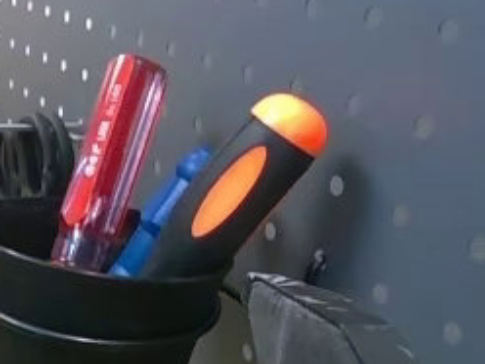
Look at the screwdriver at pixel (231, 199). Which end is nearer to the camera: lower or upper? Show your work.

Ends: upper (314, 108); lower (153, 283)
Axis, lower to upper (right, down, forward): (0.64, -0.74, -0.19)
Result: upper

